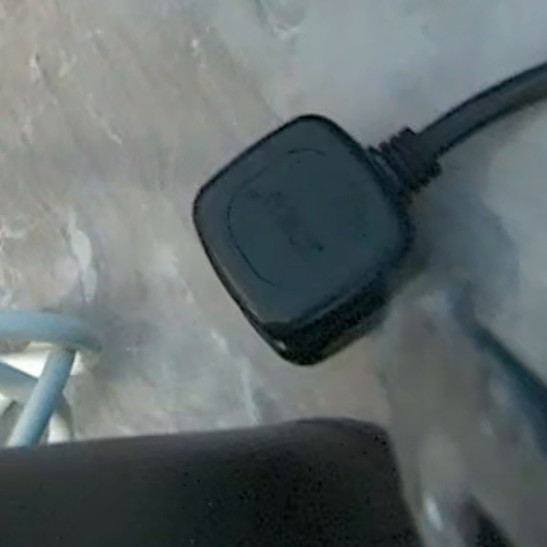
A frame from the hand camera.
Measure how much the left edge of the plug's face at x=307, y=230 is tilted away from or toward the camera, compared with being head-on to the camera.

13° away from the camera

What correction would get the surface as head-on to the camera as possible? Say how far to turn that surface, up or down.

Turn it 14° down

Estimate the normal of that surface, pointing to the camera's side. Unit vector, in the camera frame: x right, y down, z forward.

x=-0.25, y=-0.20, z=-0.95

